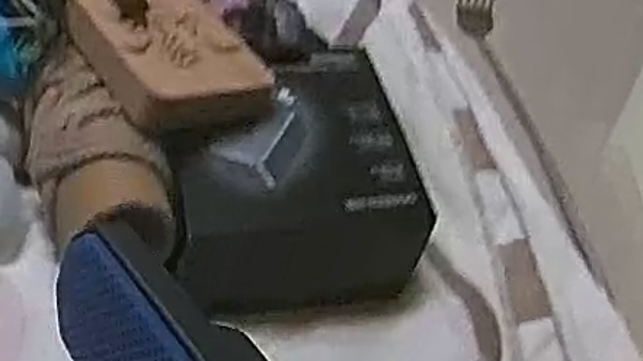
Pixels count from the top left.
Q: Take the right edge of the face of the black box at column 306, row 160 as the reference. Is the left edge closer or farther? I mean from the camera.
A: closer
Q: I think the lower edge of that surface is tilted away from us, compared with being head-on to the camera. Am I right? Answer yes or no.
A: no
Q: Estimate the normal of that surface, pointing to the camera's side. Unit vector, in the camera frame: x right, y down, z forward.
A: (0.28, -0.67, -0.69)
